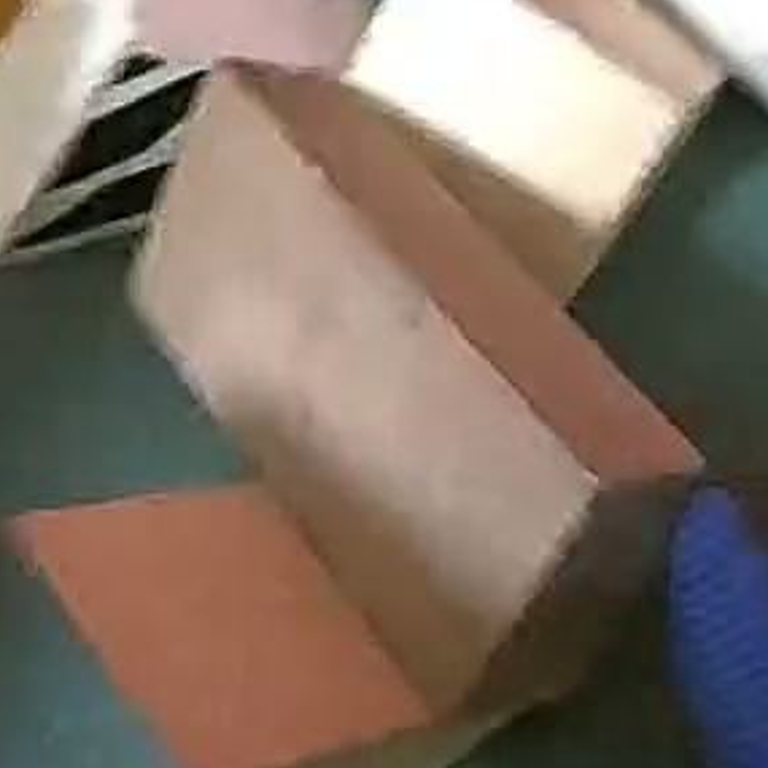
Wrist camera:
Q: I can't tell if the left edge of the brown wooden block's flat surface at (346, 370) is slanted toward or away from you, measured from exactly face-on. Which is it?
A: Away
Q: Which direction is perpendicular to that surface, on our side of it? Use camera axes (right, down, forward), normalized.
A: [-0.72, -0.03, -0.69]
